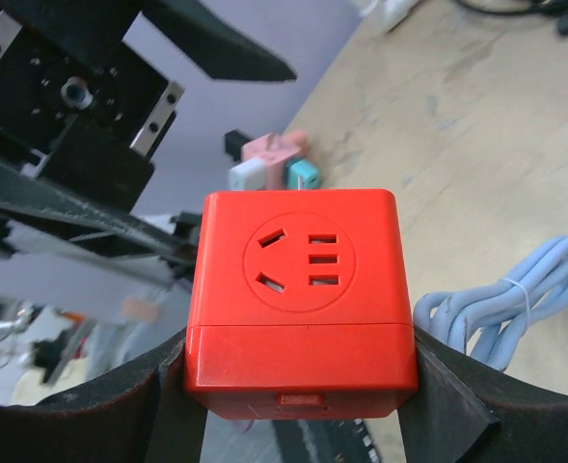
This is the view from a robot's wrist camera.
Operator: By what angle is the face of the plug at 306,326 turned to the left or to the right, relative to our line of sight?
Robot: To the left by 1 degree
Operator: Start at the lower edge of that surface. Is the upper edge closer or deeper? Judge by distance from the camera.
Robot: Deeper
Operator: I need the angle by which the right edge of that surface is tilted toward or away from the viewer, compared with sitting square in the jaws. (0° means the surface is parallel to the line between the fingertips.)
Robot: Toward the viewer by 1 degree
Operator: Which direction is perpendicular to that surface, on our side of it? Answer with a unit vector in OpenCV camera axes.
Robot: (-0.06, -0.50, -0.87)
